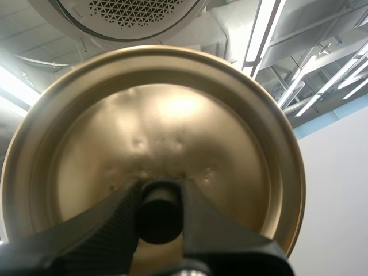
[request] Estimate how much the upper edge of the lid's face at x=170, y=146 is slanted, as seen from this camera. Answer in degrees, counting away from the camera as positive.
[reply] -3
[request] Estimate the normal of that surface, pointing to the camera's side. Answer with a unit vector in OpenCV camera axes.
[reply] x=0.02, y=0.02, z=-1.00
